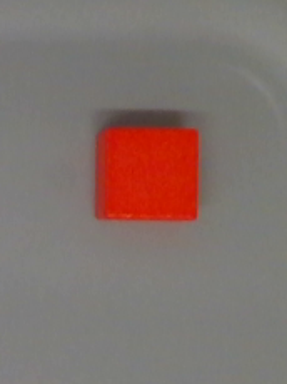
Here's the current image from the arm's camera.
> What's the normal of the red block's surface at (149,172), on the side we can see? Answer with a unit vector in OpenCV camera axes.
(0.26, -0.09, -0.96)
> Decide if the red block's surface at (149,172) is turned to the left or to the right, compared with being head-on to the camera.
To the right
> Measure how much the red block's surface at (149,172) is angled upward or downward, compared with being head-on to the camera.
6 degrees upward
